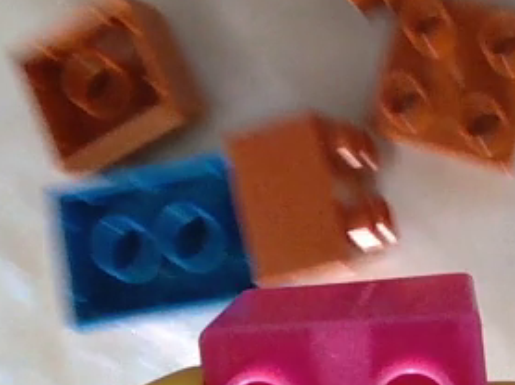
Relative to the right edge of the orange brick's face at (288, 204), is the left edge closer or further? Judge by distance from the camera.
further
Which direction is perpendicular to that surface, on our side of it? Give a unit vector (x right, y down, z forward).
x=-0.37, y=-0.01, z=-0.93
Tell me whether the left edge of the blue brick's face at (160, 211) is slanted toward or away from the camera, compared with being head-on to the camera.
away
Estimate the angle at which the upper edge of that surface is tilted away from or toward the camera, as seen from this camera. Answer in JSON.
{"direction": "away", "degrees": 1}
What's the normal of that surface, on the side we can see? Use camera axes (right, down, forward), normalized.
x=-0.38, y=-0.04, z=-0.92
